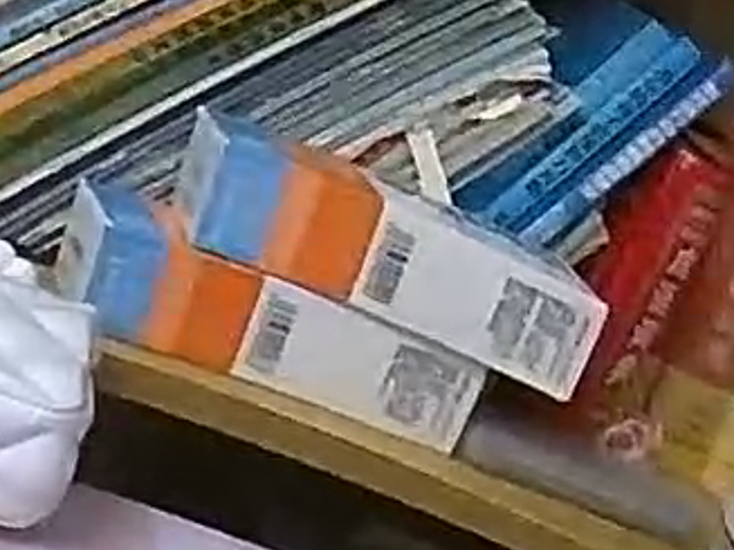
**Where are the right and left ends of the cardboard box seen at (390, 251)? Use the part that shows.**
(592, 349) and (181, 166)

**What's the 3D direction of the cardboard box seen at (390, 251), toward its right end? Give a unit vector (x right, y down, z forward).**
x=0.89, y=0.34, z=0.31

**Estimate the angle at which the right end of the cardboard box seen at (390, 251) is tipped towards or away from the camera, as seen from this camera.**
19 deg away.

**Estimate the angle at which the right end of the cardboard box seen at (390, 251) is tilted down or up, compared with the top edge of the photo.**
24 deg down.

